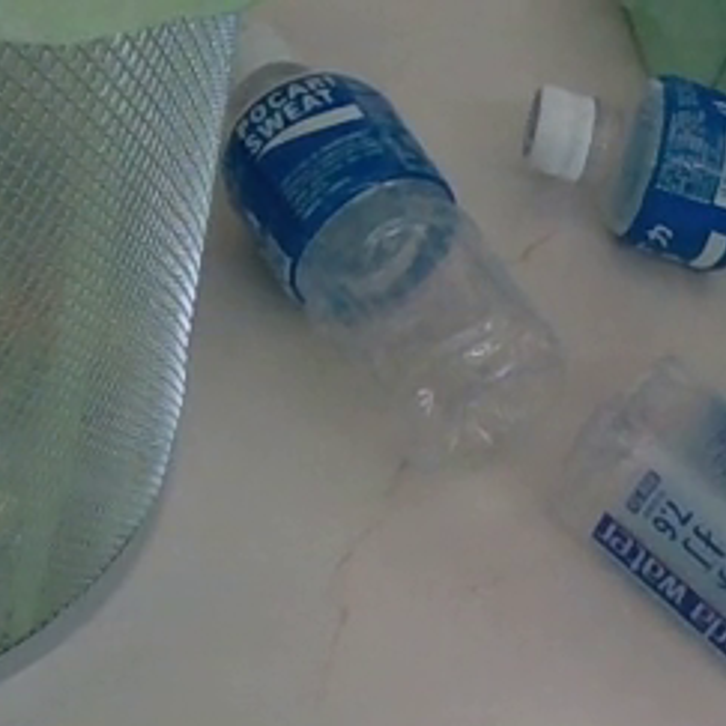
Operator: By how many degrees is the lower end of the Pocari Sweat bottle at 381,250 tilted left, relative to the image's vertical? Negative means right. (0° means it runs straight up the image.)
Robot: -36
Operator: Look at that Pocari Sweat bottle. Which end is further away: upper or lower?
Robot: upper
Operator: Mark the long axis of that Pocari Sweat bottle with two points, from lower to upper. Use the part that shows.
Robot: 514,431 and 225,37
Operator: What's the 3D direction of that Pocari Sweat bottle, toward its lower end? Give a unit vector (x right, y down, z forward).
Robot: [0.53, 0.75, -0.39]
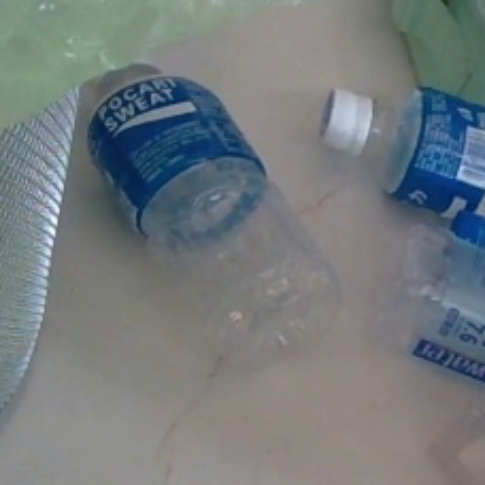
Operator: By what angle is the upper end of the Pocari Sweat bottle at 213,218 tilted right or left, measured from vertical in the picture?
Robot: left by 34°
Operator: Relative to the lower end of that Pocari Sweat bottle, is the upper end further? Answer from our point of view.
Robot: yes
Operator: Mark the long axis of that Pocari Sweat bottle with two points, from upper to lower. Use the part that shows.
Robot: 114,70 and 299,345
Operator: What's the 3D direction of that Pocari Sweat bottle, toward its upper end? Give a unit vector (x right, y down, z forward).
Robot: [-0.51, -0.82, 0.26]
